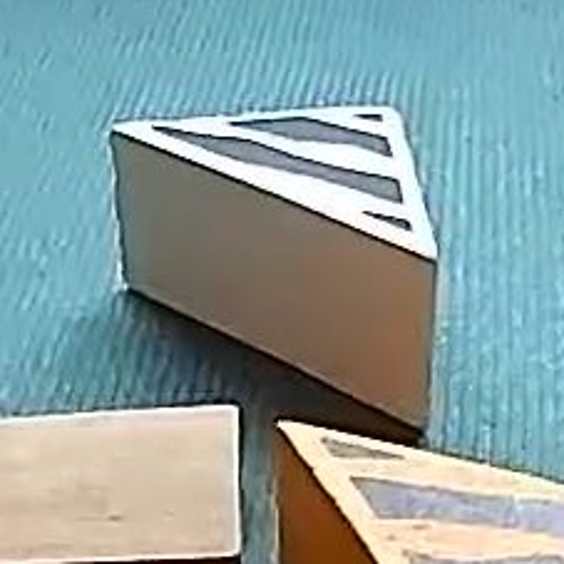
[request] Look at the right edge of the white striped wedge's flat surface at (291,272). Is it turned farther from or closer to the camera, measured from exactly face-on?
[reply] closer
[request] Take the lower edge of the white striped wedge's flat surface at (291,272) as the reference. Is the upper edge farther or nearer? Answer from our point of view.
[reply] nearer
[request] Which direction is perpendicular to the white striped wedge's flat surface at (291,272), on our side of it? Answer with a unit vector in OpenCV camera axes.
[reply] x=-0.65, y=0.44, z=-0.63
